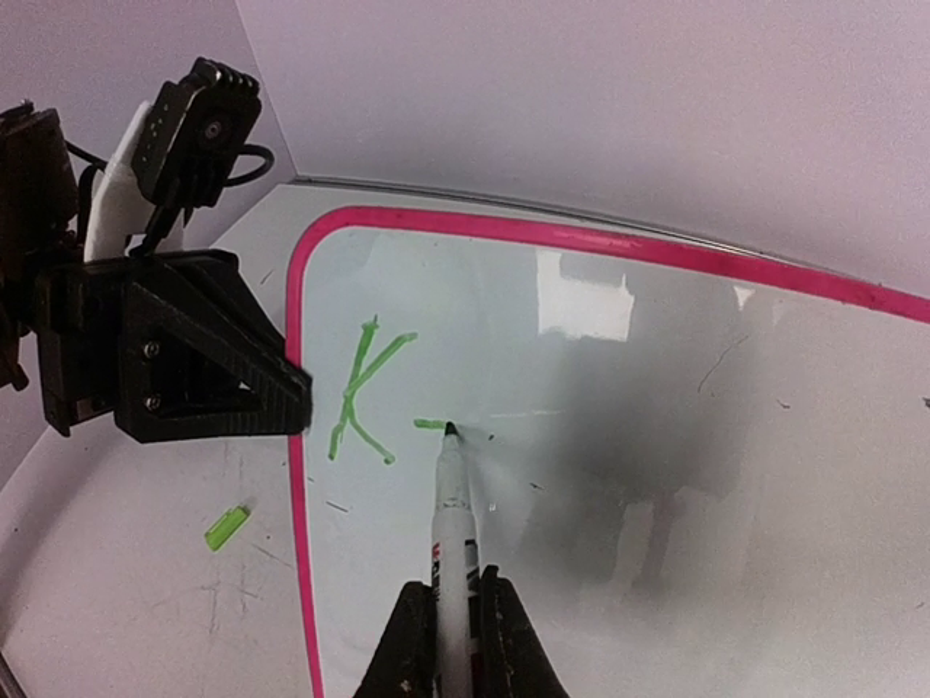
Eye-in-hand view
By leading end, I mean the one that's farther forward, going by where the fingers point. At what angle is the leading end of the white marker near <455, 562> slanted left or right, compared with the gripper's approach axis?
0°

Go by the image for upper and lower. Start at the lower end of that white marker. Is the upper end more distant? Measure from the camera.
yep

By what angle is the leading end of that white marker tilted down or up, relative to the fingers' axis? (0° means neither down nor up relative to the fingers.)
down by 6°

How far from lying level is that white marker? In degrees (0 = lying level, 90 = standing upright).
28°

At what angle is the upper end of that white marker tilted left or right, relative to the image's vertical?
left by 1°

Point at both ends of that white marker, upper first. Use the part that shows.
<453, 426> and <456, 697>

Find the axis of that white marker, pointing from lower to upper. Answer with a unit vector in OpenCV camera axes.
[-0.03, -0.35, 0.94]

